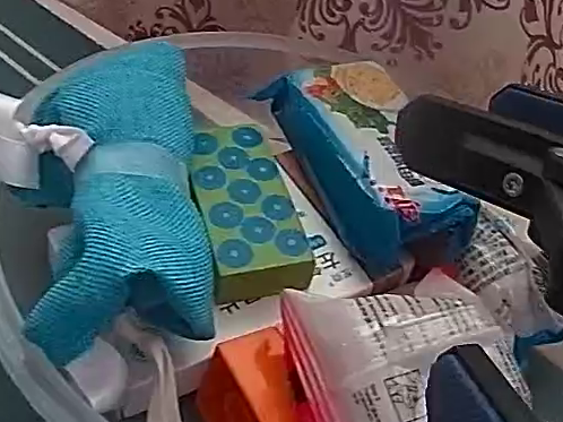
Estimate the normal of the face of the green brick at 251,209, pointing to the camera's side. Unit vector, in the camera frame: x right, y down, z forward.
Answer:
x=0.16, y=-0.67, z=-0.73
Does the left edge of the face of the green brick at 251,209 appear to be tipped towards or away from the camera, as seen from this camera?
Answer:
towards
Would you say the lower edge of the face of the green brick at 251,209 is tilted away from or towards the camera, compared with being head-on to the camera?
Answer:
towards
